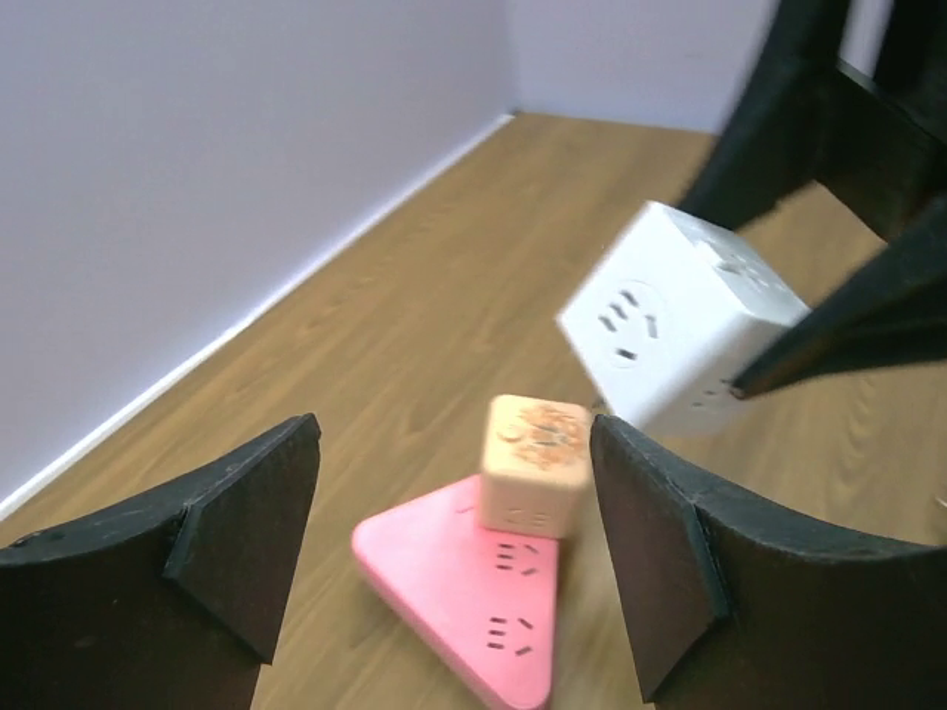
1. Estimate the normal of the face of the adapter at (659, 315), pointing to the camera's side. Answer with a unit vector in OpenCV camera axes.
[-0.81, -0.07, -0.59]
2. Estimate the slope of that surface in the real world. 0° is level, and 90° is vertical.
55 degrees.
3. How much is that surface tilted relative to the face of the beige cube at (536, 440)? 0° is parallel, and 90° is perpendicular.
64 degrees.
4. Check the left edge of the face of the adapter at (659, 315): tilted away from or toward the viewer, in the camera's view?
Away.
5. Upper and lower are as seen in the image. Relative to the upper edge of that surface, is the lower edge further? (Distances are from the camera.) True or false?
False.
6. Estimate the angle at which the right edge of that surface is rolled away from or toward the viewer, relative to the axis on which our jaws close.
Toward by 53 degrees.
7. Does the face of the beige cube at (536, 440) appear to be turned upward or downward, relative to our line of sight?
Up.
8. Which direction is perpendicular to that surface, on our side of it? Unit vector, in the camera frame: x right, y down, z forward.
[0.05, -0.70, -0.72]
